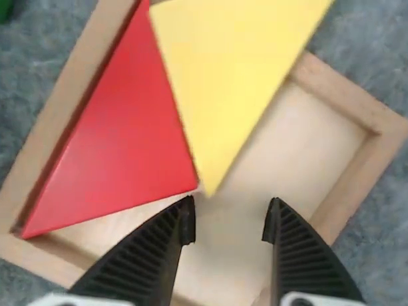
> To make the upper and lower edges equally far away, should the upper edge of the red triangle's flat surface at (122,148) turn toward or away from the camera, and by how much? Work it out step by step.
Normal (right, down, forward): (0.01, 0.11, -0.99)
Result: Turn it away from the camera by 6°
